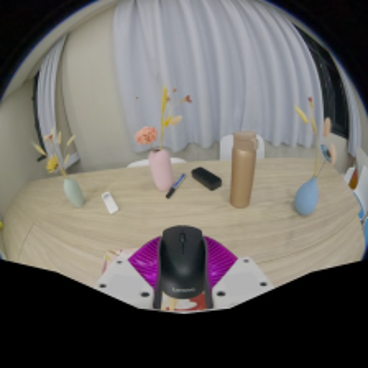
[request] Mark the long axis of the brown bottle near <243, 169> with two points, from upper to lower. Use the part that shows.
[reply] <245, 131> and <237, 207>
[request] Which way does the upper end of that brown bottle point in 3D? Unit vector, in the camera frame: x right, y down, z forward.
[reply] [-0.12, -0.82, -0.57]
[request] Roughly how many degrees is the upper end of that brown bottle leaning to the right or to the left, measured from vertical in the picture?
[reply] 6° right
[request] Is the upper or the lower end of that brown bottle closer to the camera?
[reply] Upper
